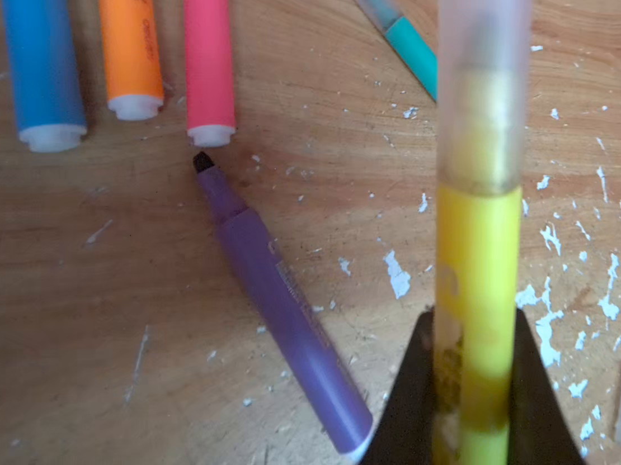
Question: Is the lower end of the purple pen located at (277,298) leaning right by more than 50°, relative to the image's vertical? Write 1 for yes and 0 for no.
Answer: 0

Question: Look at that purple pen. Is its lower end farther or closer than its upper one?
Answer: farther

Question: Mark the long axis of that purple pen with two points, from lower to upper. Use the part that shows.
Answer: (364,453) and (196,154)

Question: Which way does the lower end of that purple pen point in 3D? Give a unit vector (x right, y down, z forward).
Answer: x=0.51, y=0.85, z=0.08

